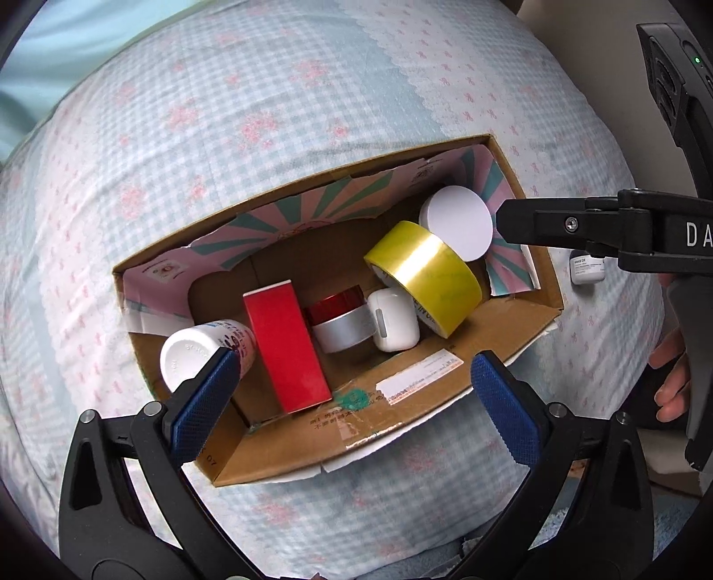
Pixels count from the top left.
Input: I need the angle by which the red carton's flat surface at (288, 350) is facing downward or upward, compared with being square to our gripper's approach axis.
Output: 22 degrees upward
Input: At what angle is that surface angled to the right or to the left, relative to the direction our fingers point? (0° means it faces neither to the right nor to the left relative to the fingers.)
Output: 13 degrees to the right
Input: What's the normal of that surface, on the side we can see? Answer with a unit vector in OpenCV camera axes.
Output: [0.21, -0.06, -0.98]
